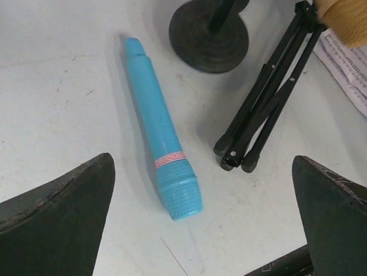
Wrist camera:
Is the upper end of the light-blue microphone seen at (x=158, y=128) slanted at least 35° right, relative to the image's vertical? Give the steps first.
Ends: upper (x=127, y=37); lower (x=188, y=216)
Result: Nope
